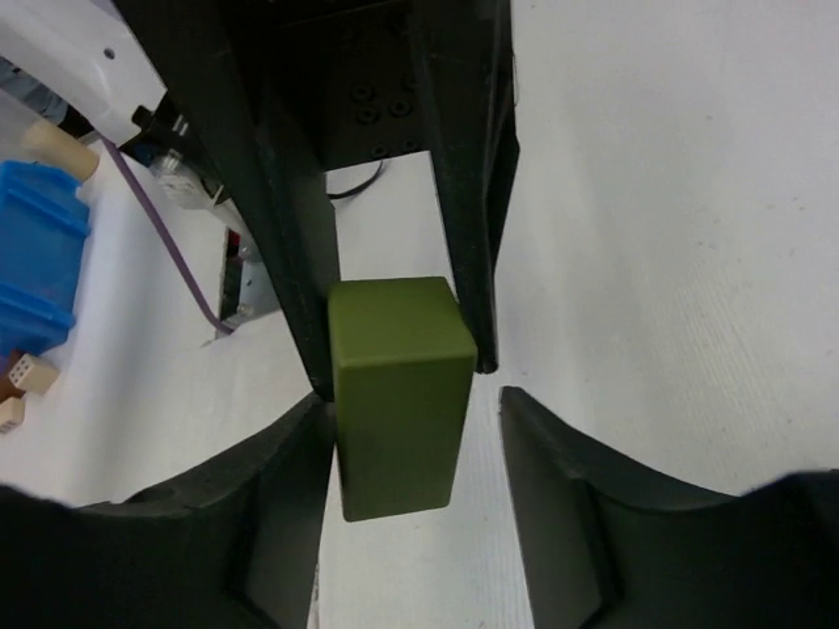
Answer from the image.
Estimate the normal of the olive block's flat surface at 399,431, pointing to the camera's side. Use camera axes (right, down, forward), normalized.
x=0.15, y=0.60, z=-0.79
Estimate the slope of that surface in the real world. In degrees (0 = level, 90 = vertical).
72 deg.
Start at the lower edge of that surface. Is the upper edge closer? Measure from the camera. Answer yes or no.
Yes.
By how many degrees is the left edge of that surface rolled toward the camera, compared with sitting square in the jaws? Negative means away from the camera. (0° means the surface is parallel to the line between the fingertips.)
10
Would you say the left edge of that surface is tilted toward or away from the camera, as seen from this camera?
Toward.
